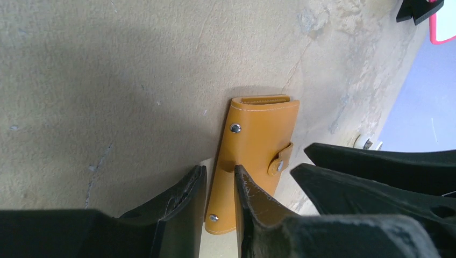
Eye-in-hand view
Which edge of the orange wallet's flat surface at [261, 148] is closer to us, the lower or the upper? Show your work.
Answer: Normal (right, down, forward): [0.65, 0.38, -0.66]
Result: the upper edge
